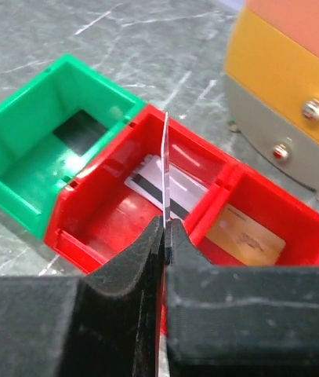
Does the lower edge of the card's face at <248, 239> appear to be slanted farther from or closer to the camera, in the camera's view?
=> closer
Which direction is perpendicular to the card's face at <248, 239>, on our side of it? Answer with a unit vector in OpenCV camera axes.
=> x=-0.05, y=-0.32, z=-0.95
